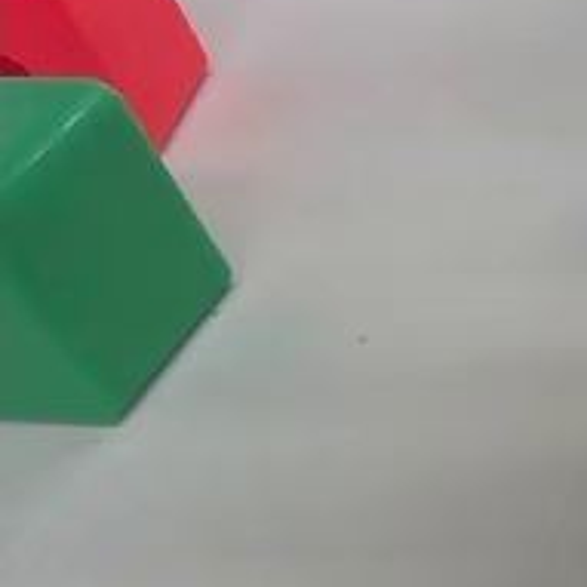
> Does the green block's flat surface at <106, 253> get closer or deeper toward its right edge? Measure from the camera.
Deeper
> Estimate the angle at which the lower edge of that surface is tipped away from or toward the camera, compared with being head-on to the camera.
Away from the camera by 4 degrees
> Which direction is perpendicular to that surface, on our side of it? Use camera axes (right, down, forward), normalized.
x=0.80, y=0.06, z=-0.60
